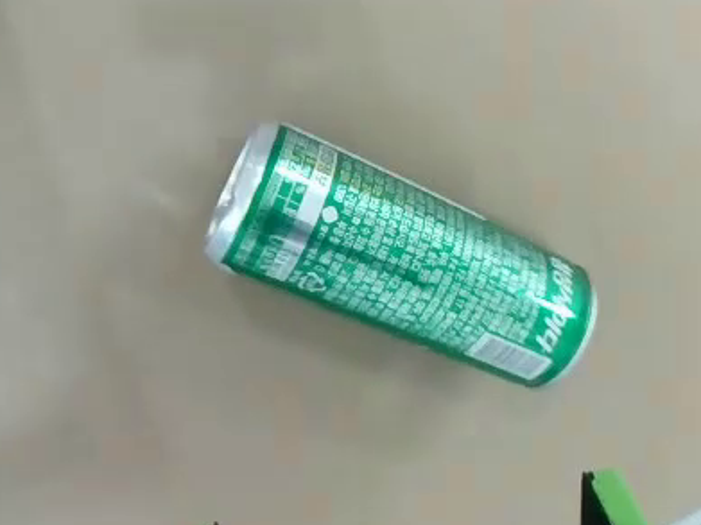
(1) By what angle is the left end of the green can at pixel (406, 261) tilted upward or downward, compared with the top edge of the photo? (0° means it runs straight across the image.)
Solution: upward by 24°
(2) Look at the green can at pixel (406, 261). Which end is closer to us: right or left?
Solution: the left end
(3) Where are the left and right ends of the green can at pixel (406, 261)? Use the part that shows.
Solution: (225, 183) and (586, 343)
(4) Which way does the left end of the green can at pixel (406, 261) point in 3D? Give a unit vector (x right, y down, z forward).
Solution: (-0.90, -0.38, -0.23)
